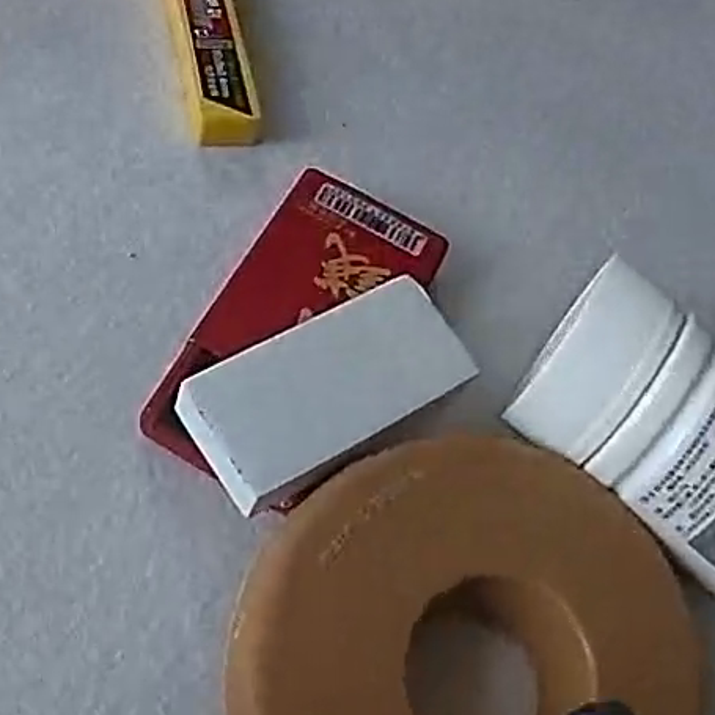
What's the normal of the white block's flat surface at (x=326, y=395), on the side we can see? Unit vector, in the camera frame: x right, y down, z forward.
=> x=0.28, y=-0.49, z=-0.82
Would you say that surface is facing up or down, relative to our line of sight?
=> up
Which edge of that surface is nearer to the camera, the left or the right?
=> left
